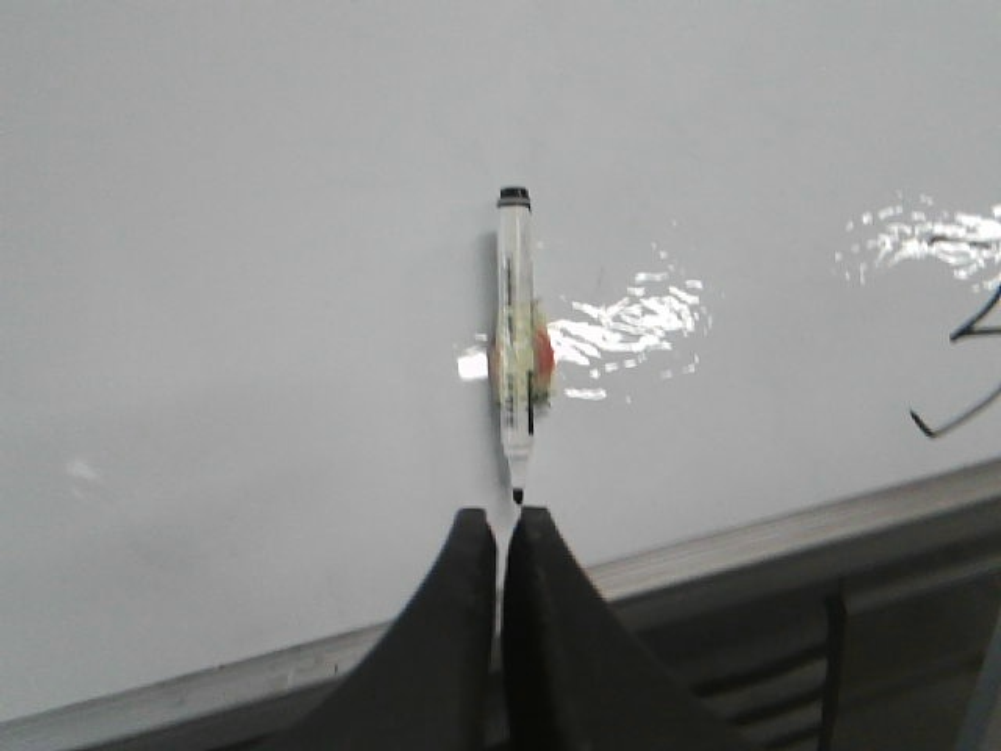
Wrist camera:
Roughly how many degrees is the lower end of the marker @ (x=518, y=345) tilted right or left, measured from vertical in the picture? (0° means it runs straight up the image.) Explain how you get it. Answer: Ends: lower (x=522, y=502); upper (x=514, y=188)
Result: 1 degree right.
